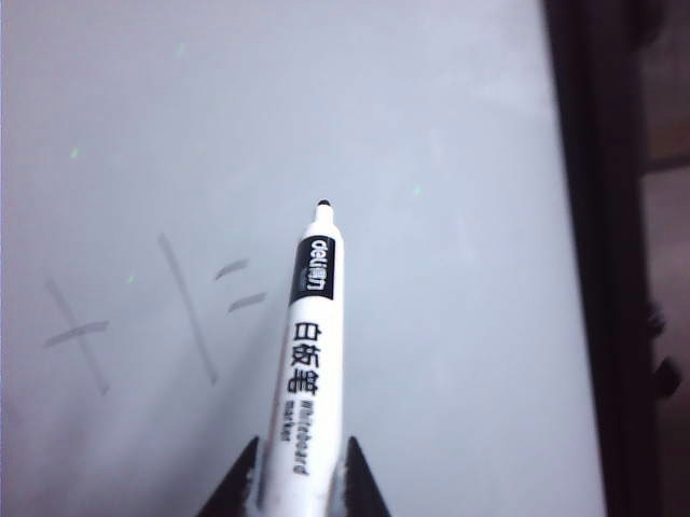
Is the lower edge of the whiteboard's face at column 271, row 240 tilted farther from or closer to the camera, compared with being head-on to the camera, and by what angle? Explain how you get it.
Normal (right, down, forward): [-0.11, 0.42, -0.90]
Result: 23° farther
